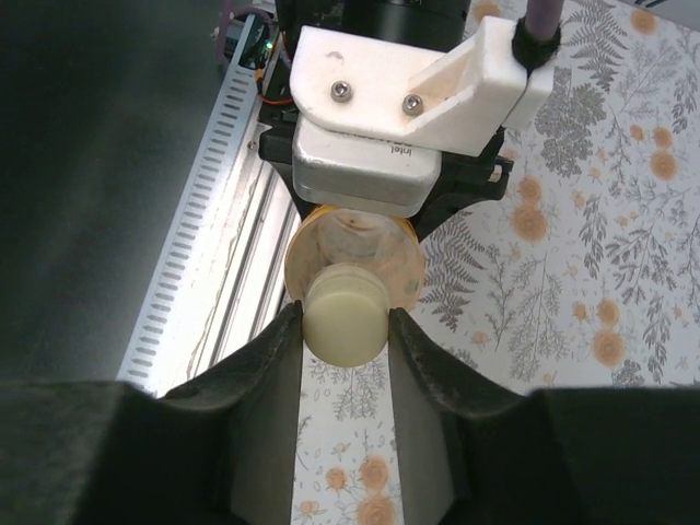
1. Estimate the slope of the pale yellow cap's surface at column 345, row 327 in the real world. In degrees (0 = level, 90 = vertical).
29 degrees
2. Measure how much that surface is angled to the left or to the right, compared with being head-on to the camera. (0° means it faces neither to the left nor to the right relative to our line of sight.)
right by 2 degrees
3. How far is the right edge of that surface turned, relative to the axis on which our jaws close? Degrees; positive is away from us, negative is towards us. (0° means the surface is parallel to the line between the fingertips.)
3
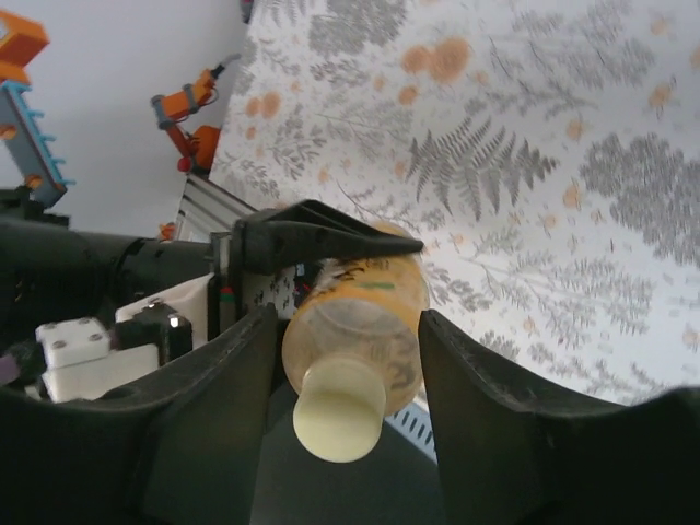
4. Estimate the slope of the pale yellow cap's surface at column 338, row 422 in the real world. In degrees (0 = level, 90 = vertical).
36 degrees
